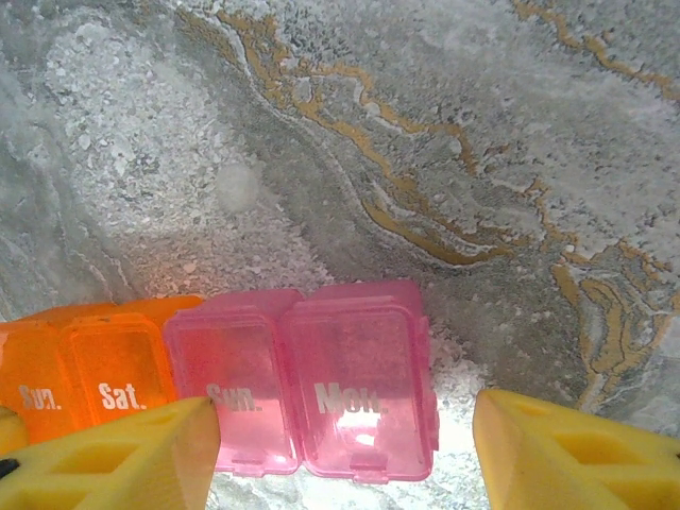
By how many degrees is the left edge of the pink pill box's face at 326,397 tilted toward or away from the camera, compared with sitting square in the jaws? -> 15° away
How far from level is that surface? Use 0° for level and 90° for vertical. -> 1°
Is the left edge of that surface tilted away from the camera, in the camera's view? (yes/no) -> yes
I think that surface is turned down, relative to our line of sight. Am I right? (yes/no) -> yes
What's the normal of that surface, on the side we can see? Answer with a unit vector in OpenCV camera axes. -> [-0.26, 0.18, -0.95]
